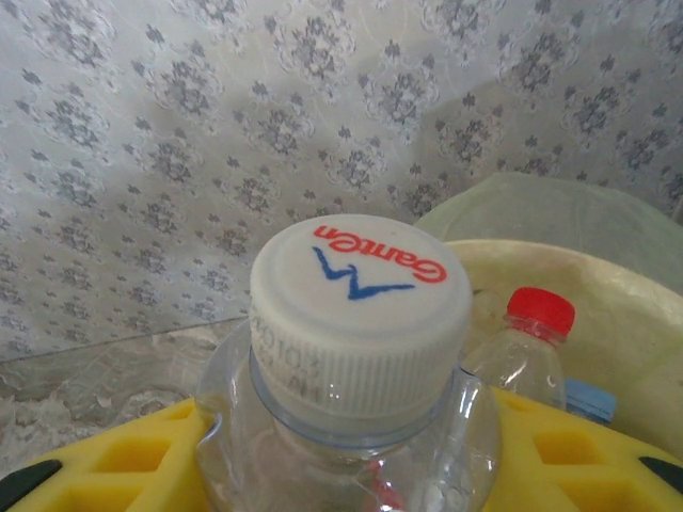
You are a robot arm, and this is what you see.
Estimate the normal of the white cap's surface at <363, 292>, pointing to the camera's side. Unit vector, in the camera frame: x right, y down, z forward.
x=0.08, y=-0.78, z=-0.62

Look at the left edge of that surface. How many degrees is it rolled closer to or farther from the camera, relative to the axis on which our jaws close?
closer by 6 degrees

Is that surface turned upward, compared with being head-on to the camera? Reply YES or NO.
YES

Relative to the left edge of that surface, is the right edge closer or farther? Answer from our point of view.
farther

